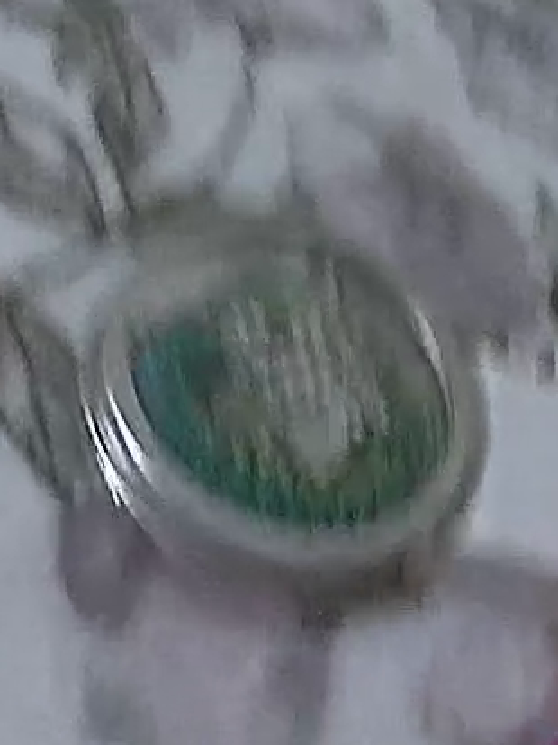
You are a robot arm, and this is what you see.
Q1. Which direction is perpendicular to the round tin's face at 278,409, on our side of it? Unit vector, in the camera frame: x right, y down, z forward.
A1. [0.35, -0.46, -0.81]

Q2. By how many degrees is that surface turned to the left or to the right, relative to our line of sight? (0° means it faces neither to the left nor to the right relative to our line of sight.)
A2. 23° right

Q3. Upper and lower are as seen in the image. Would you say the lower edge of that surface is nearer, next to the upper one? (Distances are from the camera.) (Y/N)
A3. Y

